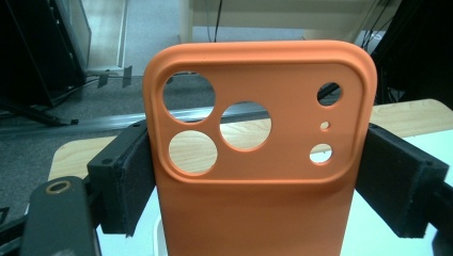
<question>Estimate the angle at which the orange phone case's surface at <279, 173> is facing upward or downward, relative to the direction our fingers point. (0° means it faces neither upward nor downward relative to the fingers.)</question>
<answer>down by 5°</answer>
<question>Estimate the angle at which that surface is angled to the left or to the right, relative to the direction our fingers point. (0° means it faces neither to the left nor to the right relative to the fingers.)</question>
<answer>0°</answer>
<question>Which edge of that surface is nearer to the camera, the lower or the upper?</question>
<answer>upper</answer>
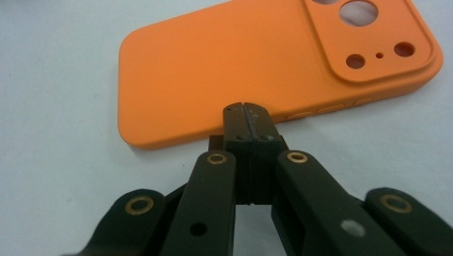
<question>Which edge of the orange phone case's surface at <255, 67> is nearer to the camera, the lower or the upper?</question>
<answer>lower</answer>
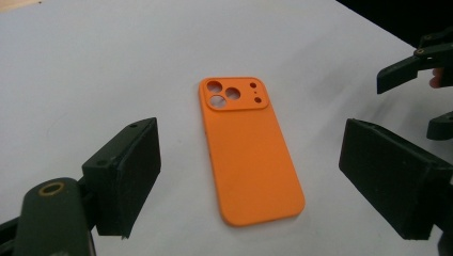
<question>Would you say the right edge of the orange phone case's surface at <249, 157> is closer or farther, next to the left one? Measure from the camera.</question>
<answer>farther</answer>
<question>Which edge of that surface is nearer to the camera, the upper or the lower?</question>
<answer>lower</answer>
